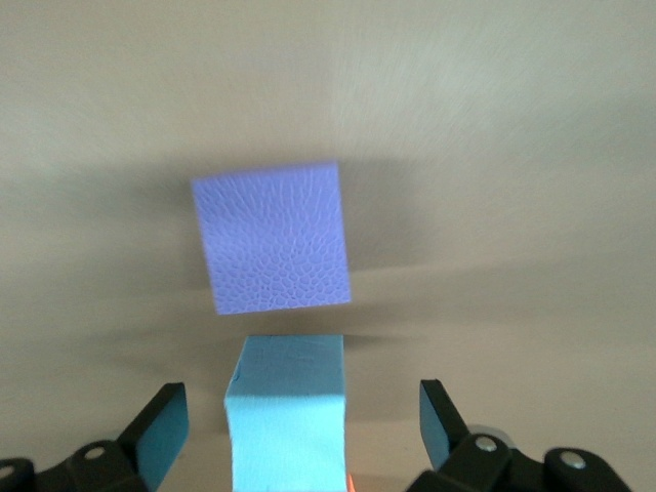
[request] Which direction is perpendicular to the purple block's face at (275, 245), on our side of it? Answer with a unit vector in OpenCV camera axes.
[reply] x=-0.02, y=0.27, z=-0.96
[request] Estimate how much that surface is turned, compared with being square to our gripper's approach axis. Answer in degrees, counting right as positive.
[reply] -1
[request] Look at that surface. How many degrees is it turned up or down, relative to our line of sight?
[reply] down by 16 degrees
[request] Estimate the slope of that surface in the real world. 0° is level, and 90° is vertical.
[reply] 1 degree
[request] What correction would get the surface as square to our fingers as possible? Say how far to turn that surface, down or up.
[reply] turn it up by 9 degrees
